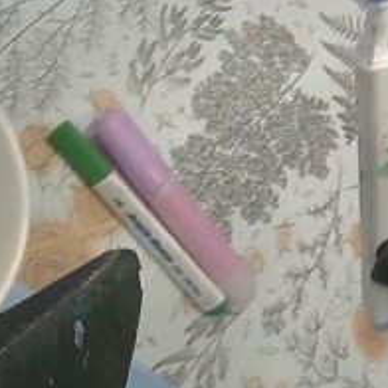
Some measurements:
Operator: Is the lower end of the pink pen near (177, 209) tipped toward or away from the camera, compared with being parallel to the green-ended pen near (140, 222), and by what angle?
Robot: away by 2°
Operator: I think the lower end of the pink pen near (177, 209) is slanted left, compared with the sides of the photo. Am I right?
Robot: no
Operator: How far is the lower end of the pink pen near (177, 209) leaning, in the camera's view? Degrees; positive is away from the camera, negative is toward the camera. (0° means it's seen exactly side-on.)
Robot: 20
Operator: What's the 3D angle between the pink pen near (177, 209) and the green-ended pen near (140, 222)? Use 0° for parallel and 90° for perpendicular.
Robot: 2°
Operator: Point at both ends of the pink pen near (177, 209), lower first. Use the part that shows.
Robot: (251, 301) and (100, 114)
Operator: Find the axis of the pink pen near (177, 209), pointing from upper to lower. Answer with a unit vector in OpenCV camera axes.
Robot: x=0.58, y=0.74, z=0.33
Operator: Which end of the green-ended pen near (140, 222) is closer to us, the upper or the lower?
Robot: upper
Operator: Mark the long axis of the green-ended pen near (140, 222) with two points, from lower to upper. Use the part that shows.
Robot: (221, 315) and (57, 126)
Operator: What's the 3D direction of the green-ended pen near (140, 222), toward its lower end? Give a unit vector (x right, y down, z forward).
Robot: x=0.60, y=0.74, z=0.30
